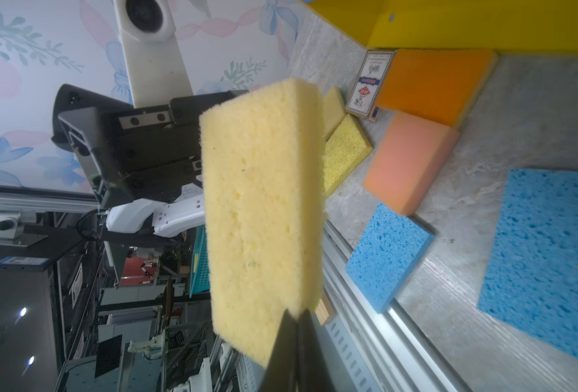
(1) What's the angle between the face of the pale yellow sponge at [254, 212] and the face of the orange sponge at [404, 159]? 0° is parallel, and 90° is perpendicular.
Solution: 24 degrees.
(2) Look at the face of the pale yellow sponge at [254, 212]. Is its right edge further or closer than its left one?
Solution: Closer.
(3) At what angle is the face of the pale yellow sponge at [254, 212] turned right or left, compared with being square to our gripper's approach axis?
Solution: 38 degrees left.
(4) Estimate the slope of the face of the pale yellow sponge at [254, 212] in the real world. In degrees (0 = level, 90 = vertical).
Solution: 24 degrees.
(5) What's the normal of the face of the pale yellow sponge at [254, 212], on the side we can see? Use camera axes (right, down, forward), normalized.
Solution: [-0.60, 0.03, -0.80]
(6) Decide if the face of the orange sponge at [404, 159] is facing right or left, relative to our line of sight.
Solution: Left.
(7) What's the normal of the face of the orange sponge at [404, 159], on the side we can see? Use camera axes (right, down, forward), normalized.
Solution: [-0.85, -0.12, -0.51]
